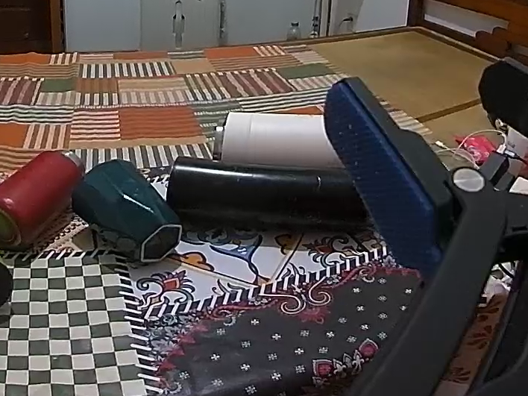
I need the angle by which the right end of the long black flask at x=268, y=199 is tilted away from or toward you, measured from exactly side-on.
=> 1 degree toward
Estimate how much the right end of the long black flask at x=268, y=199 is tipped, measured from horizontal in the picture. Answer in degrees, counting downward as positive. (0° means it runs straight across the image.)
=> 3
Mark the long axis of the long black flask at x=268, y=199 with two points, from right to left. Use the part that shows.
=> x=370, y=200 and x=166, y=189
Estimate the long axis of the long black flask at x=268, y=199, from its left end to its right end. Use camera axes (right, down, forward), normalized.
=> (1.00, 0.09, -0.03)
